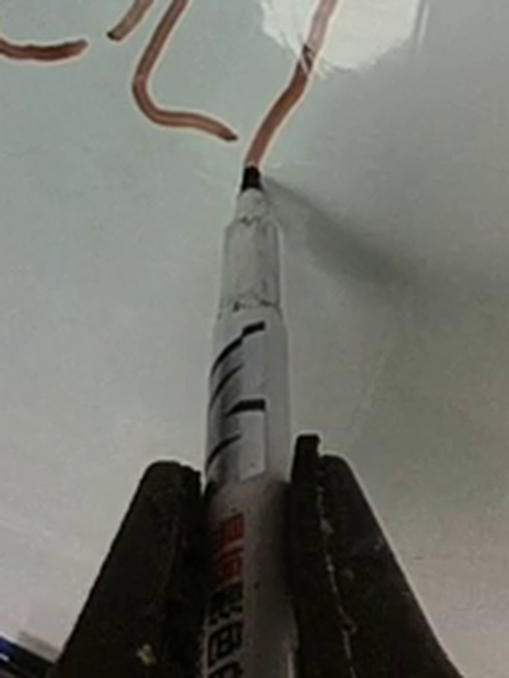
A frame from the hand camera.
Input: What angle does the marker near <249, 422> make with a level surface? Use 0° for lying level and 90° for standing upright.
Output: 27°
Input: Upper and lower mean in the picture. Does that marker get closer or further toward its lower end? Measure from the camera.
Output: closer
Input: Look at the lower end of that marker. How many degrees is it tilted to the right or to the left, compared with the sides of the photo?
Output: 1° left
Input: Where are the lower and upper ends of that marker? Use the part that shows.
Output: <246, 677> and <252, 168>
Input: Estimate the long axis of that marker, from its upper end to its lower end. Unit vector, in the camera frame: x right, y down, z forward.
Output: (0.00, 0.64, -0.77)
